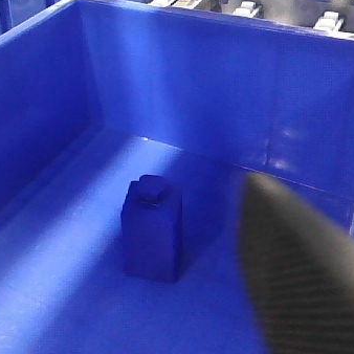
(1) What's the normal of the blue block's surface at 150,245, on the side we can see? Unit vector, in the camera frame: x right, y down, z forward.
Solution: x=-0.15, y=0.61, z=-0.78
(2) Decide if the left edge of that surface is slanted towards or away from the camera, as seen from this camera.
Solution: Away from the camera.
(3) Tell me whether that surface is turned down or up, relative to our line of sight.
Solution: Down.
